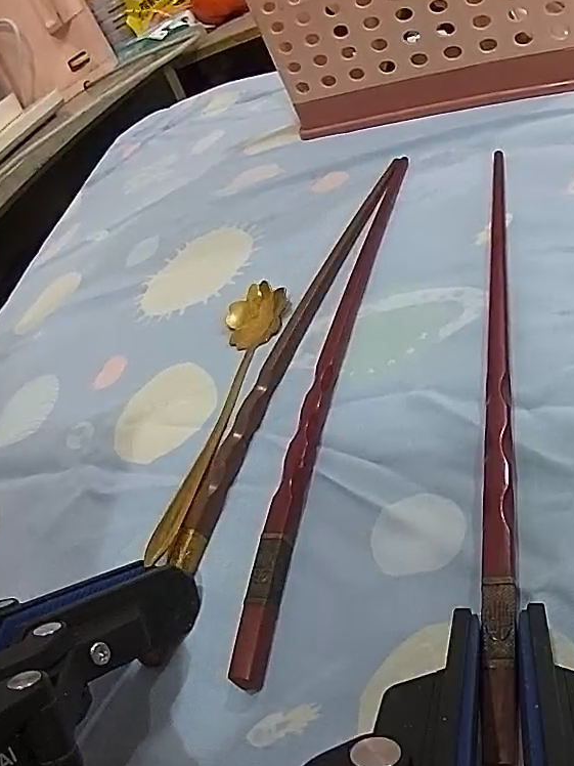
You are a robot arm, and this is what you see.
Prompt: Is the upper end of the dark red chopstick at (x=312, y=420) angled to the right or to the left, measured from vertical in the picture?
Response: To the right.

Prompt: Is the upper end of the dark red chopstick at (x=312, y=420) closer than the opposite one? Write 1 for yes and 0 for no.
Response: 0

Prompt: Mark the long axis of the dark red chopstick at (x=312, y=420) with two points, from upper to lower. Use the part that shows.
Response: (x=404, y=158) and (x=244, y=689)

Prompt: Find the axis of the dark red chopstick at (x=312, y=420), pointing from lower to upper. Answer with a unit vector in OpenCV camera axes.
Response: (0.26, -0.72, 0.64)

